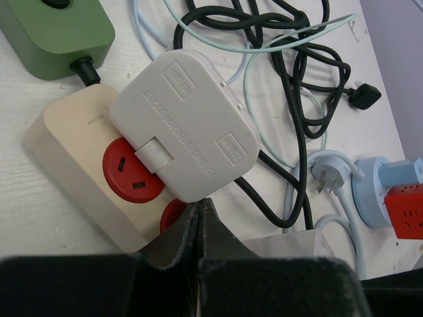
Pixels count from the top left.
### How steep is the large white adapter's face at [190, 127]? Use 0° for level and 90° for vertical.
58°

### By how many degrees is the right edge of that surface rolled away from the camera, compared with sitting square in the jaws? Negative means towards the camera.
-10

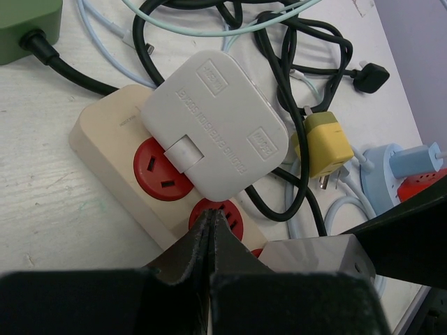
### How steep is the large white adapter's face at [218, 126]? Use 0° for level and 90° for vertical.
54°

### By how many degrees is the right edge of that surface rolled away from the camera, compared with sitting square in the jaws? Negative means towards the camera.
-10

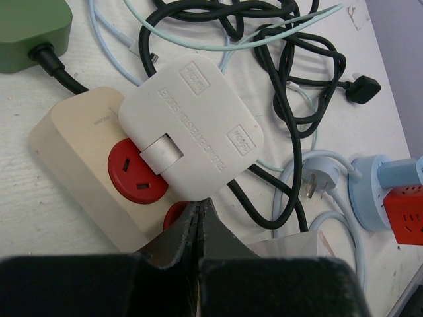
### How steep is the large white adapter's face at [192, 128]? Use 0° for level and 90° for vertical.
41°

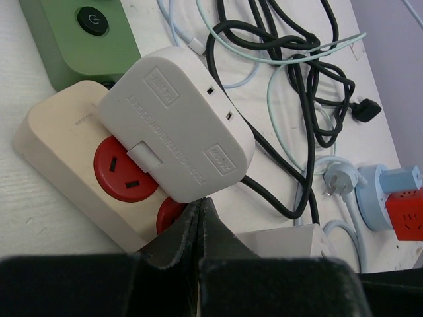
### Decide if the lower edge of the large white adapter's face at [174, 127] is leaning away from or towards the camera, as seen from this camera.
away

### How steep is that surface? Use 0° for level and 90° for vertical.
67°

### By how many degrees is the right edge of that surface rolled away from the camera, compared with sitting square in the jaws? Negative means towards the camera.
-13

